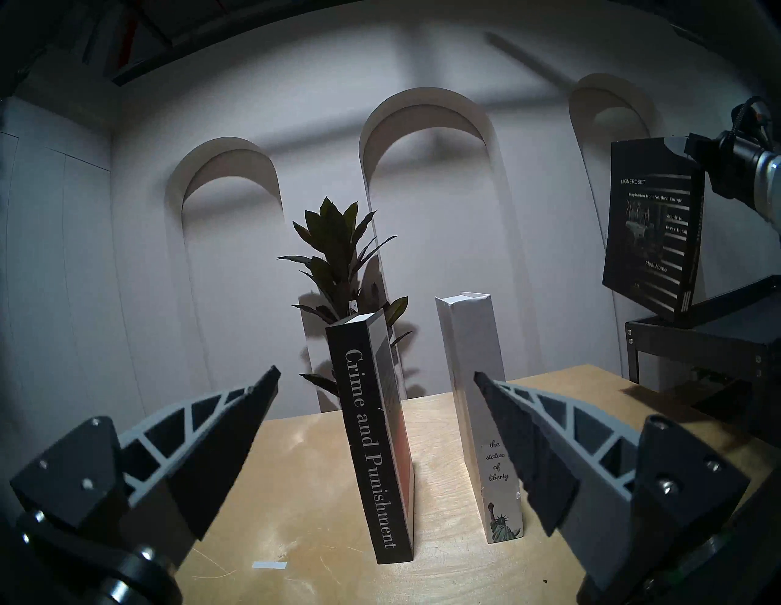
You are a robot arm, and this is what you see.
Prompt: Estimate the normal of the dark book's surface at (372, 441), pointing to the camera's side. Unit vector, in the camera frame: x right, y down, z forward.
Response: [0.01, 0.03, -1.00]

